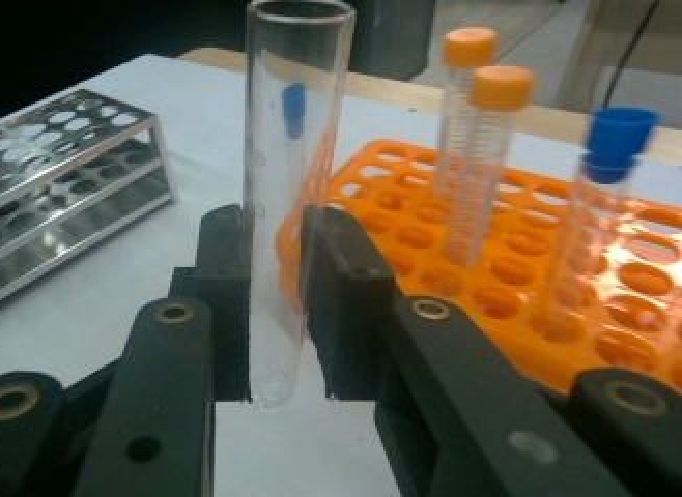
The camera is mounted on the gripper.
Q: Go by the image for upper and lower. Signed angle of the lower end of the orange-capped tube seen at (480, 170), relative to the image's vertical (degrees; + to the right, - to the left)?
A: -12
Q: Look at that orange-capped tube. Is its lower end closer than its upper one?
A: no
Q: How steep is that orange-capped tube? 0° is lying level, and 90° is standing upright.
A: 87°
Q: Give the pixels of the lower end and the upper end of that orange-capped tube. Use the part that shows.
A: (459, 263) and (502, 67)
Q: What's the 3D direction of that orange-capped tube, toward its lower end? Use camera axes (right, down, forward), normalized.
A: x=0.00, y=0.77, z=0.63
